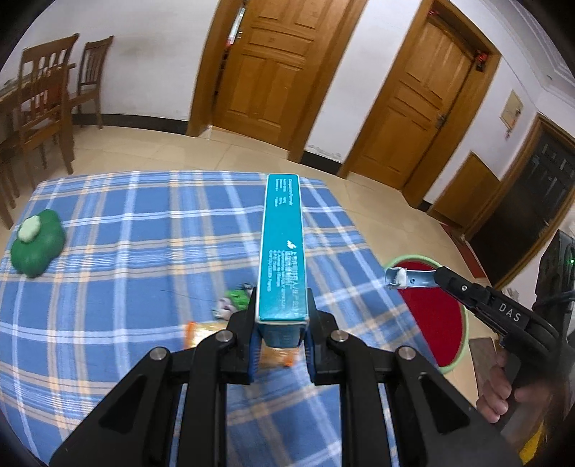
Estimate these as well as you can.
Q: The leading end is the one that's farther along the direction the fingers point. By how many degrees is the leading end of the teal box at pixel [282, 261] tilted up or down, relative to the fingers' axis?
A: 39 degrees up.
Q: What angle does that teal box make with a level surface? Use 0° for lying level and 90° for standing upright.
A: 8 degrees.
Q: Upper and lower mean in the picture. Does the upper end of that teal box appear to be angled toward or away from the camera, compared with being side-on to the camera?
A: Away from the camera.
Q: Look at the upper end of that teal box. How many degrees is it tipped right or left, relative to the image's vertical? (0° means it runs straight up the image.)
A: 1 degree right.
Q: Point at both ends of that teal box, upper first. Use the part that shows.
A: [283, 174] and [281, 347]
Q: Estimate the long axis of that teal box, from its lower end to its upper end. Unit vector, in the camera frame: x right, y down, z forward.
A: [-0.01, -0.80, 0.60]
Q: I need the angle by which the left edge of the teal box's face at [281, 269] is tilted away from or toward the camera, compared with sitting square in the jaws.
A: 1 degree toward the camera.
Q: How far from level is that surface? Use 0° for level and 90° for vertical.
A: 17 degrees.
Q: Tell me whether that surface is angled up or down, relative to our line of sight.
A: Up.
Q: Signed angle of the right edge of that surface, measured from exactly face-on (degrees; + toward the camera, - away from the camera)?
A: -2
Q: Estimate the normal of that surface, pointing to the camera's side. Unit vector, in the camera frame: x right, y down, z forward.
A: [0.05, -0.61, -0.79]
